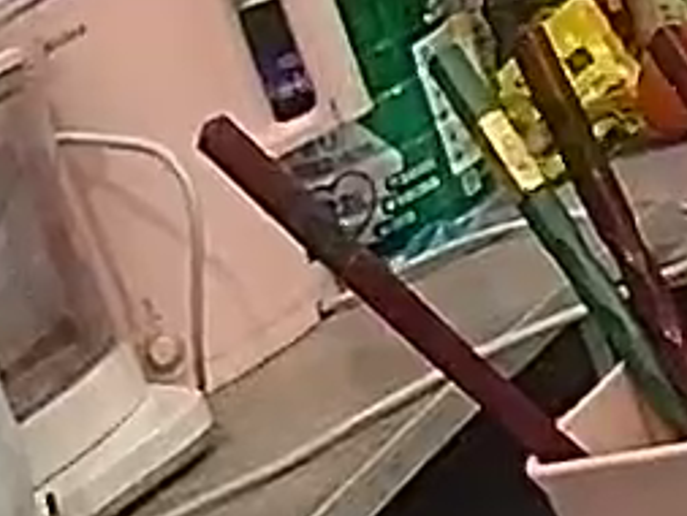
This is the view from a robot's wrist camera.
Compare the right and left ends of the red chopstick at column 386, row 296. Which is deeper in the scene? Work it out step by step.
Ends: right column 574, row 464; left column 204, row 127
Axis, left to right (right, down, forward): [0.75, 0.65, 0.15]
Result: Right.
